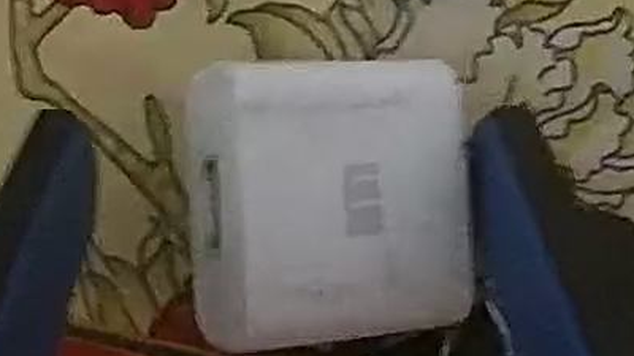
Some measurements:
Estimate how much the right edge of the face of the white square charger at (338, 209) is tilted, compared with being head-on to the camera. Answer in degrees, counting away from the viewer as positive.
4
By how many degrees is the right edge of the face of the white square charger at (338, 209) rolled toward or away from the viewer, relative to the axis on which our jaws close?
0°
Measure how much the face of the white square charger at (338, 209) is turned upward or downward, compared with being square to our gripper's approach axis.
Up by 32°
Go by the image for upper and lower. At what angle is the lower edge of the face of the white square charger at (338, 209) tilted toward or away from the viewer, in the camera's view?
Away by 3°
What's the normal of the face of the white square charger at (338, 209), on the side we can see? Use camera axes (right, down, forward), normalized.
x=0.05, y=0.02, z=-1.00
